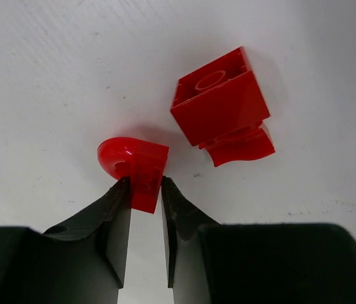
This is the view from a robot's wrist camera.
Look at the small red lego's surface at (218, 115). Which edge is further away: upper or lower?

Lower.

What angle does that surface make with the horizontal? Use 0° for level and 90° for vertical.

2°.

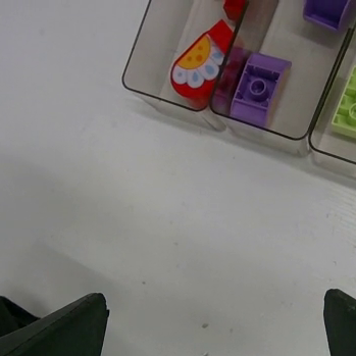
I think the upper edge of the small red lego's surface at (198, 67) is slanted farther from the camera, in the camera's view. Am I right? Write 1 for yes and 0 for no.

1

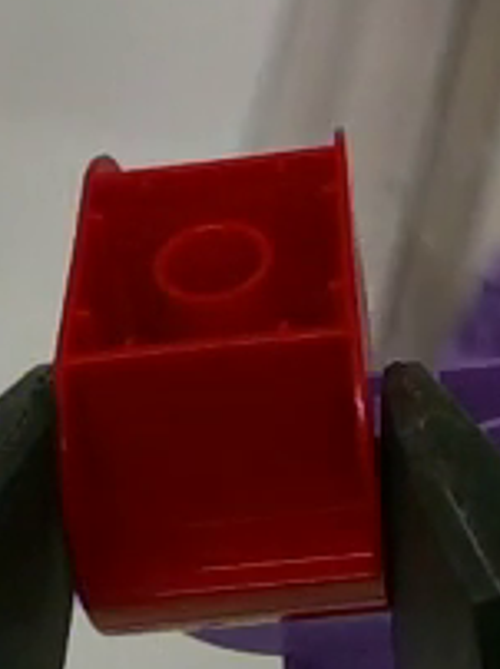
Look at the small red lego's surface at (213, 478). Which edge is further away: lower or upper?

Lower.

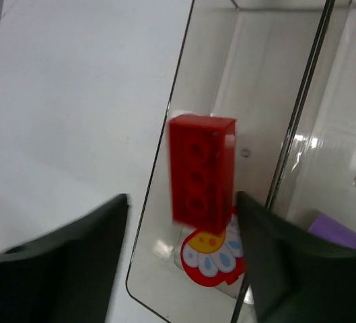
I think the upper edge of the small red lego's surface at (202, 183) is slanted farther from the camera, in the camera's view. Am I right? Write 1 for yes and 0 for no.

0

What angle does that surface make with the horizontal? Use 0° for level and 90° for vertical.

16°.

